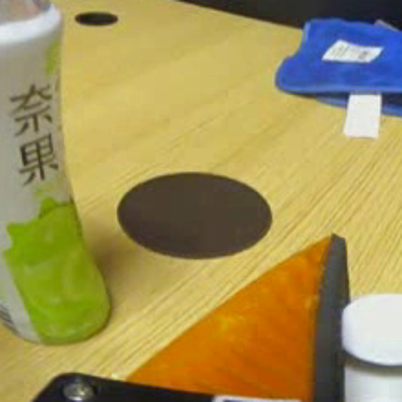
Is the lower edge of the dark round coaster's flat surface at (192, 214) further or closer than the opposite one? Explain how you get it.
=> Normal (right, down, forward): [-0.05, -0.79, -0.61]
Result: Closer.
